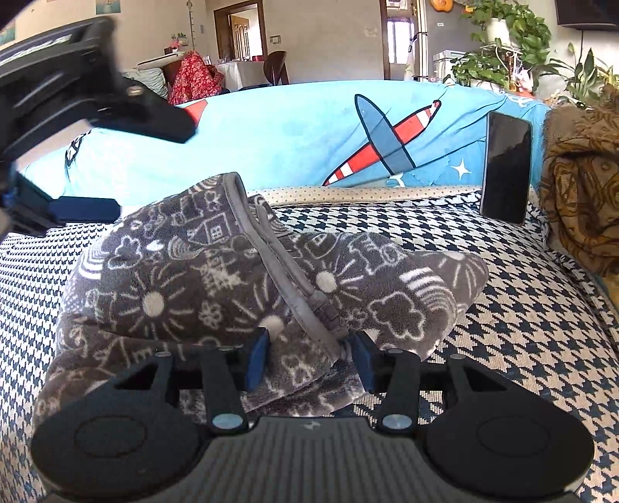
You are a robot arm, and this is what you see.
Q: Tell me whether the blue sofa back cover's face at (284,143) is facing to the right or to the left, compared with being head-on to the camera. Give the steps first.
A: Normal (right, down, forward): x=-0.14, y=0.29, z=-0.95
Result: left
